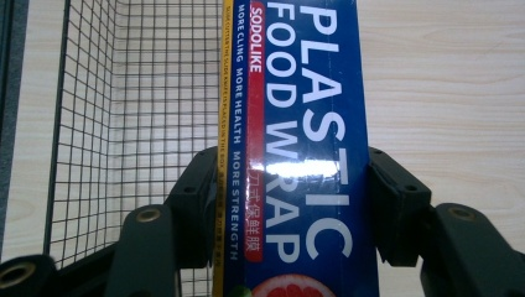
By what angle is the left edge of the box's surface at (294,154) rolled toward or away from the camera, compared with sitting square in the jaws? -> 6 degrees toward
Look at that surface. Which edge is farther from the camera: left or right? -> right
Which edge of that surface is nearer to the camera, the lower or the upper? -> lower
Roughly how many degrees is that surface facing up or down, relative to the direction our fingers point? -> 32 degrees up
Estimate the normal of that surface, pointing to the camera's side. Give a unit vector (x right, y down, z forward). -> (0.11, -0.25, -0.96)
